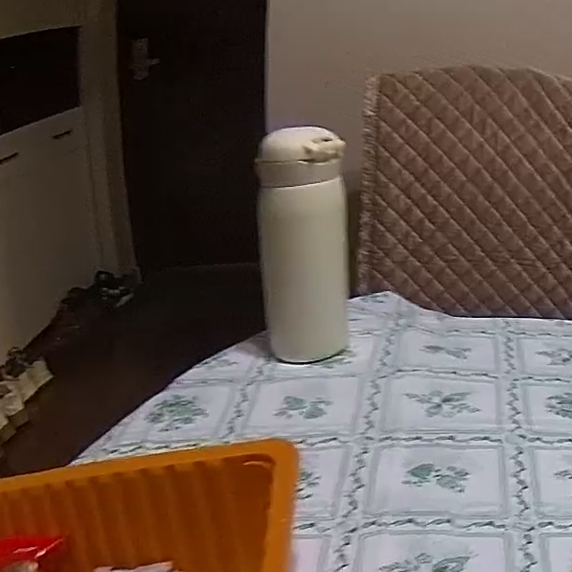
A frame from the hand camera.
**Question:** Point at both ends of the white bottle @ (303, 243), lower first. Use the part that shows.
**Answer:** (310, 362) and (302, 126)

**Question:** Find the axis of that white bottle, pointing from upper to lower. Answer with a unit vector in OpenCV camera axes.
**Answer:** x=0.09, y=0.94, z=0.32

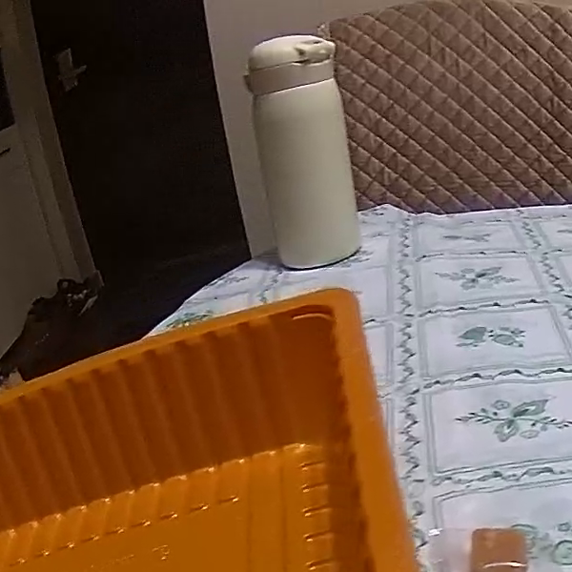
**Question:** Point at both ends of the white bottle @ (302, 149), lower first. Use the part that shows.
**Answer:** (320, 267) and (288, 33)

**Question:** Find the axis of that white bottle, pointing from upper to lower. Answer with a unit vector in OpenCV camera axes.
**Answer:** x=0.21, y=0.91, z=0.36

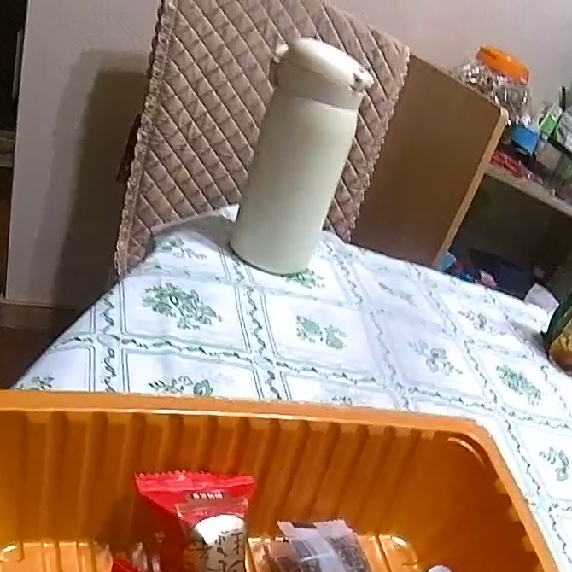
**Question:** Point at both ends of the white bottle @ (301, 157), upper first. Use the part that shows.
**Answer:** (332, 45) and (267, 271)

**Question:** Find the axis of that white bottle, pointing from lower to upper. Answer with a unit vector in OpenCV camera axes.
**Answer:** x=0.30, y=-0.84, z=-0.46

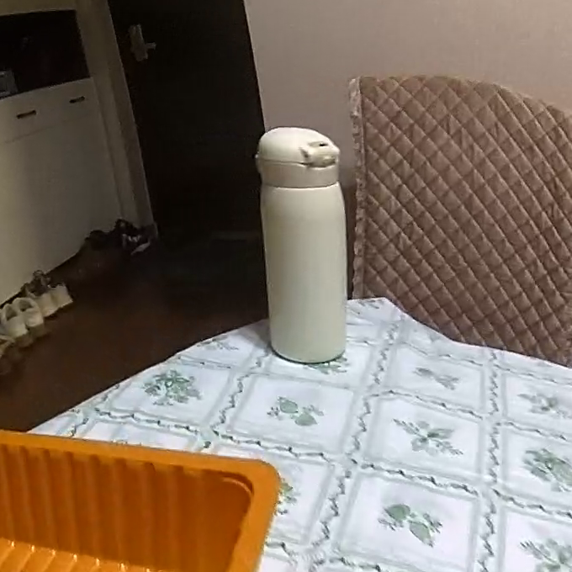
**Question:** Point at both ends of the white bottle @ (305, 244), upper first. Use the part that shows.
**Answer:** (296, 127) and (308, 363)

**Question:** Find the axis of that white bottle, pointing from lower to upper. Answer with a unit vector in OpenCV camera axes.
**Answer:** x=-0.02, y=-0.93, z=-0.38

